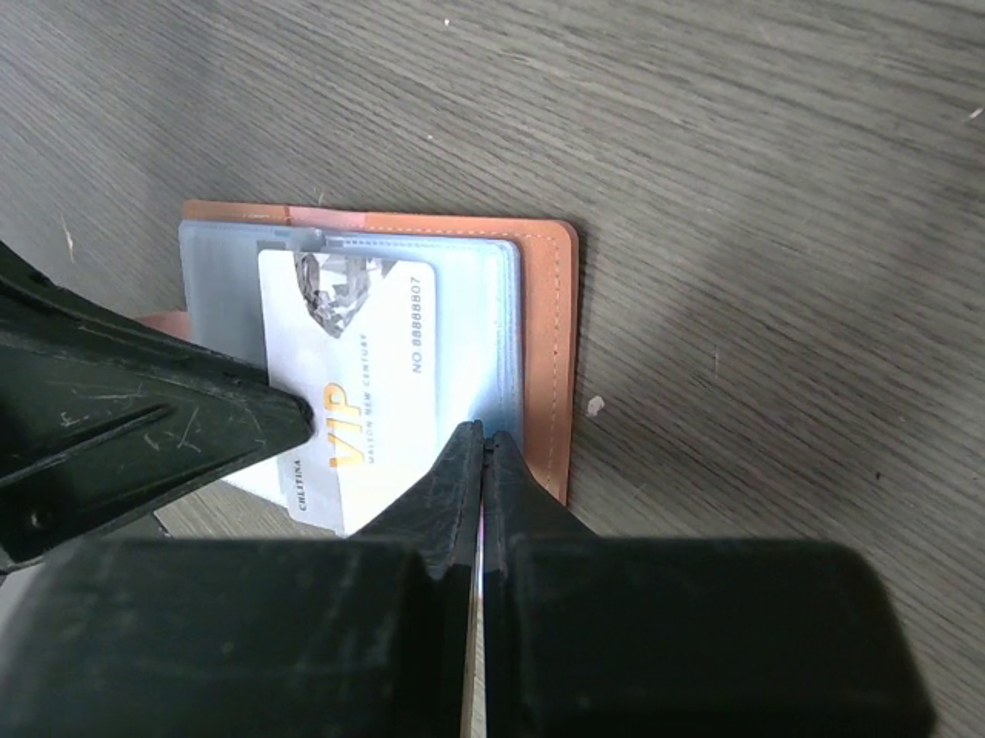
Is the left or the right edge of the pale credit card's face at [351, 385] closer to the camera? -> Right.
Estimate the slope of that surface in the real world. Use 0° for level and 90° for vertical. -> 8 degrees.
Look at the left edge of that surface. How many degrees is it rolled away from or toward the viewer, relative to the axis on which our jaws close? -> Away by 28 degrees.
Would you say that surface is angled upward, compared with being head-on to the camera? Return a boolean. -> False
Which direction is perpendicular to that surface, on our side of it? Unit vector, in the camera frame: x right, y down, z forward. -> x=-0.47, y=0.30, z=-0.83
